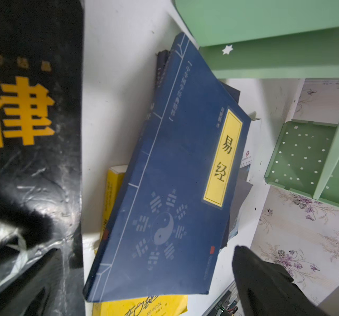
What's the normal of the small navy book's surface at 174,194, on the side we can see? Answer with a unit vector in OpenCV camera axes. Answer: [0.68, 0.09, -0.73]
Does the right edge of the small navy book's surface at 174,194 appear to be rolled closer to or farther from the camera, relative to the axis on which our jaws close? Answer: farther
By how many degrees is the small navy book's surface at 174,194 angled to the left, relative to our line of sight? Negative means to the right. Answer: -46
